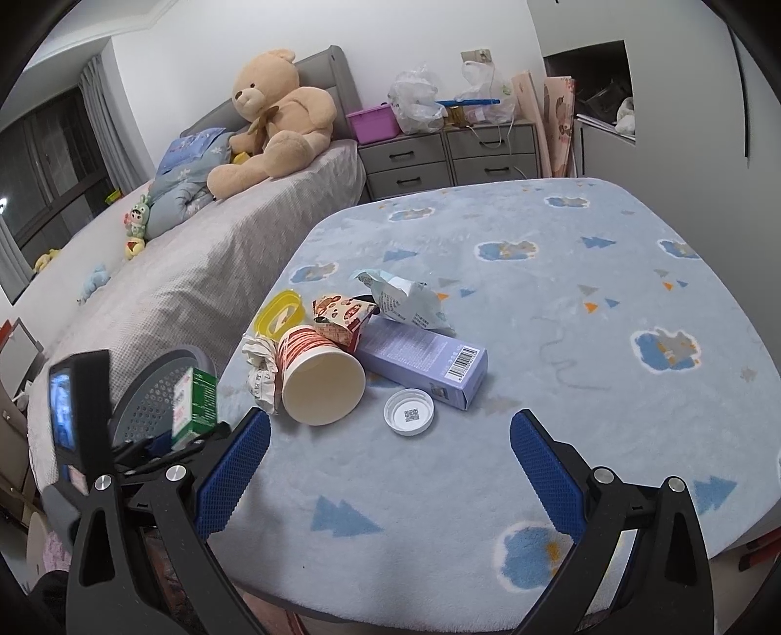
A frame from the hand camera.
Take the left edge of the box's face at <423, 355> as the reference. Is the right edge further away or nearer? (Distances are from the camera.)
Nearer.

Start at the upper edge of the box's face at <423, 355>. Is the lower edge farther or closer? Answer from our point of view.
Closer.

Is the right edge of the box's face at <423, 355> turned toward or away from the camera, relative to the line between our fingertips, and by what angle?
15° toward.

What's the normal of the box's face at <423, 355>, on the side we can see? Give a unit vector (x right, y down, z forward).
x=-0.26, y=-0.72, z=-0.64

